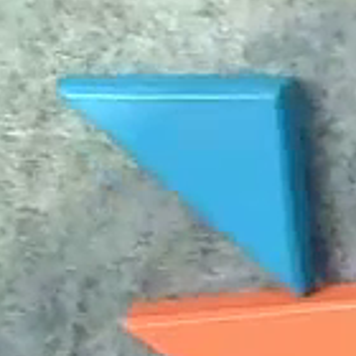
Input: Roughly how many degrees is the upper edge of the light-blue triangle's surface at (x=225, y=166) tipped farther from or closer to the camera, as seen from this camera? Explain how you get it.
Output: Normal (right, down, forward): (-0.37, 0.31, -0.88)
Result: 18° closer
